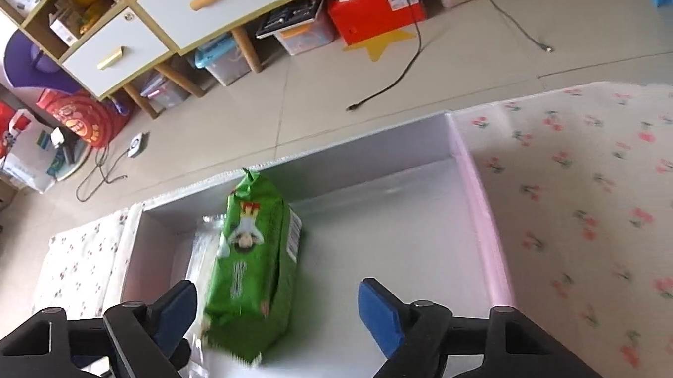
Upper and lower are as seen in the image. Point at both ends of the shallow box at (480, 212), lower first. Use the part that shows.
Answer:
(503, 309) and (447, 116)
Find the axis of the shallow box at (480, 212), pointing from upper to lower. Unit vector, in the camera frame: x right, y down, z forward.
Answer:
(0.10, 0.85, -0.52)
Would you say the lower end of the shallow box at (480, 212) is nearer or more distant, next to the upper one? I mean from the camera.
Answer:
Nearer.
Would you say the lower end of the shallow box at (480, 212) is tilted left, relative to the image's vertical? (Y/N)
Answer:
N
